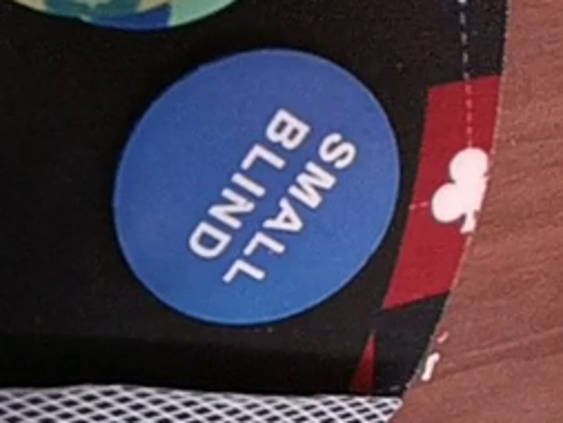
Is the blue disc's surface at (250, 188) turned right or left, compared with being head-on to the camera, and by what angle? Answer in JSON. {"direction": "right", "degrees": 18}
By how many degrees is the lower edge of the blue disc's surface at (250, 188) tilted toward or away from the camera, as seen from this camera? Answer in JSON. {"direction": "away", "degrees": 25}
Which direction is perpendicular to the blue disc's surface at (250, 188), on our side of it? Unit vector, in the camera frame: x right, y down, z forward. (0.31, 0.44, -0.85)
